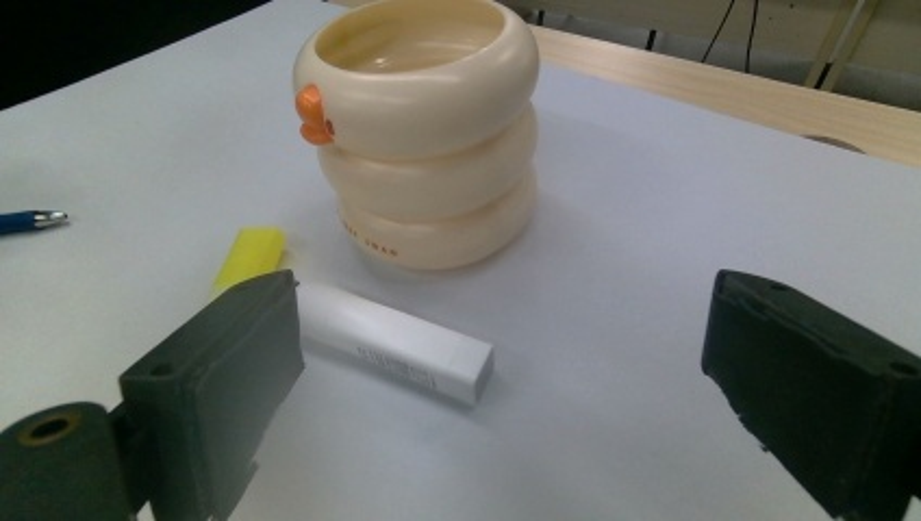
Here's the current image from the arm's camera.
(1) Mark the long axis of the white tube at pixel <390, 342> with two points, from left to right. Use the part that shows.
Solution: <293, 301> and <486, 381>
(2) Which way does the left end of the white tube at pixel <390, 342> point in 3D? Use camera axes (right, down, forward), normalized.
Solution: (-0.90, -0.30, 0.31)
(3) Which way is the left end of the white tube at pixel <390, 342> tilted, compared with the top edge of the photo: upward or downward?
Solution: up
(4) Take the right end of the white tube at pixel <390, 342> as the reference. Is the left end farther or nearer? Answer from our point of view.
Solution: farther
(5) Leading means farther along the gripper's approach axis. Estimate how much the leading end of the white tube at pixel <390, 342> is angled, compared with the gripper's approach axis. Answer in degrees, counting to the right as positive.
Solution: -67
